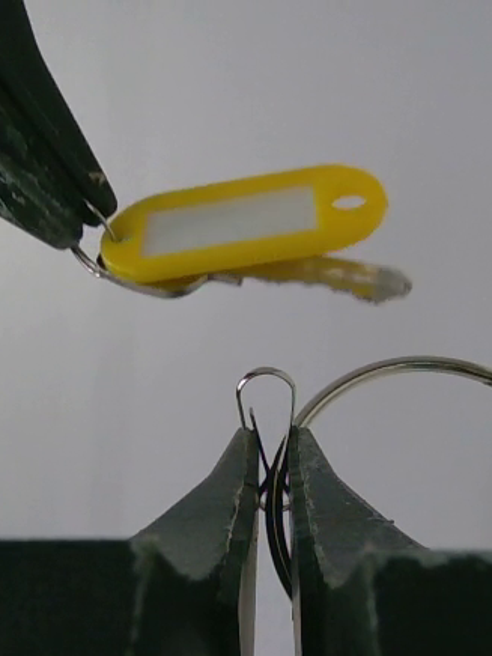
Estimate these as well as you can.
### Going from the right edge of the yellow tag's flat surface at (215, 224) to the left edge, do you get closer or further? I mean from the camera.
further

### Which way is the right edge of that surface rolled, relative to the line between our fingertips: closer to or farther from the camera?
closer to the camera

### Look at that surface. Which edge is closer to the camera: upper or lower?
the lower edge

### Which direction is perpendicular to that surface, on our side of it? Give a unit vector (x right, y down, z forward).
(-0.29, -0.55, -0.78)

